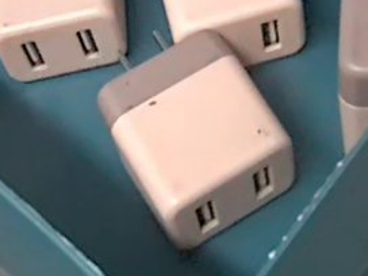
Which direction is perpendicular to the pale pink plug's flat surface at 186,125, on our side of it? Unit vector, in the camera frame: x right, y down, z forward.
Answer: [-0.16, -0.50, -0.85]
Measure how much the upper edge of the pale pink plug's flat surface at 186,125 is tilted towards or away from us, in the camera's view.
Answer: 31° away.
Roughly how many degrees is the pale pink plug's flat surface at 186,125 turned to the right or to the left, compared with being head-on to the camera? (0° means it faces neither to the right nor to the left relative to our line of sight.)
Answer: 11° left.
